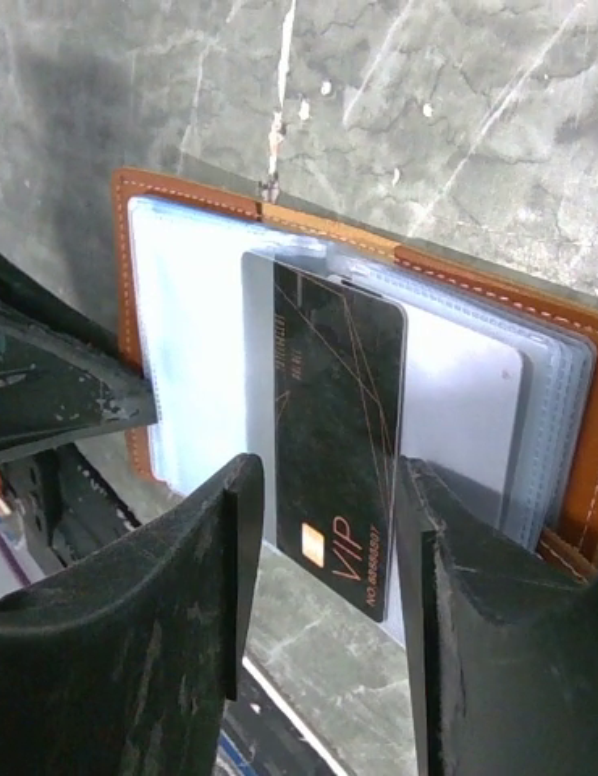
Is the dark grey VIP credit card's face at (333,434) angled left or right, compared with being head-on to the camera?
left
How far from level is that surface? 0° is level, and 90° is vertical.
1 degree
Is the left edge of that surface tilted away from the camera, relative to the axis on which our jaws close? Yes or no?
yes
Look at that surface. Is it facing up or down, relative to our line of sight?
down
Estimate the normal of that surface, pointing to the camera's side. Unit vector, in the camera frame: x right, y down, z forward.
(-0.75, 0.31, -0.59)
